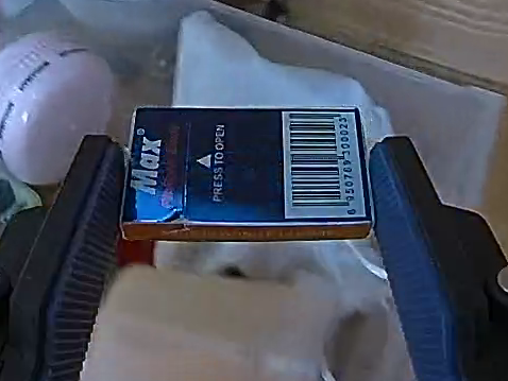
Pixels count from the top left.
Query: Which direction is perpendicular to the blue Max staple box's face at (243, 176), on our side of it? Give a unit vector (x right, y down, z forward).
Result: x=0.02, y=-0.45, z=-0.89
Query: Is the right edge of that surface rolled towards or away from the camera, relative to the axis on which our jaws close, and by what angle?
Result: 0 deg.
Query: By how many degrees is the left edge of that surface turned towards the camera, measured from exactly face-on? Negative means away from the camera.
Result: 0
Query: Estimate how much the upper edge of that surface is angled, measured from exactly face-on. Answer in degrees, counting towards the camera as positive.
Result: -28
